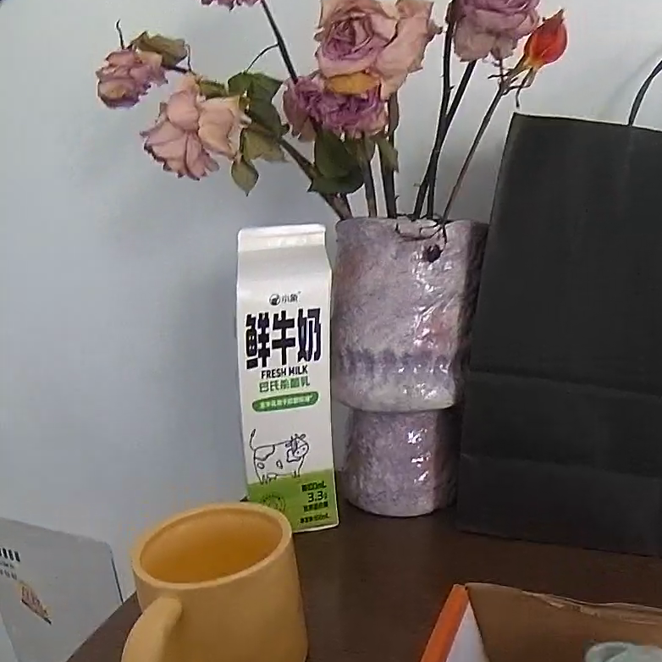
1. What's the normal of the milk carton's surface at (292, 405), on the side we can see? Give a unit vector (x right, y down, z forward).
x=0.20, y=0.12, z=-0.97
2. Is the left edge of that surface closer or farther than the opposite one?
closer
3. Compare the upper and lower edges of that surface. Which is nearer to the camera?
upper
